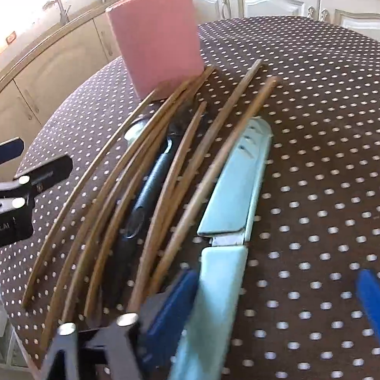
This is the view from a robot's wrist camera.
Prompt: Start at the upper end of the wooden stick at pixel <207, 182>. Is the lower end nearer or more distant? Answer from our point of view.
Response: nearer

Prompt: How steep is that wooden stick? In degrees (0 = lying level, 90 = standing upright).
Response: 0 degrees

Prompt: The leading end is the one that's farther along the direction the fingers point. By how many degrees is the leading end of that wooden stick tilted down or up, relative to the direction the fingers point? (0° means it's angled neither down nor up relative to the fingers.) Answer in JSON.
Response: {"direction": "up", "degrees": 46}

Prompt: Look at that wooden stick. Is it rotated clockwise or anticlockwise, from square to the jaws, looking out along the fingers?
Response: clockwise

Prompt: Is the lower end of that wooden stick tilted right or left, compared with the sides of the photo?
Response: left

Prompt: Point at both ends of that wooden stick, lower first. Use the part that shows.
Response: <151, 295> and <275, 76>

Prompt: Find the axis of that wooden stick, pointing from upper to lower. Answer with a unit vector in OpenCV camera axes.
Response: [-0.47, 0.80, -0.37]

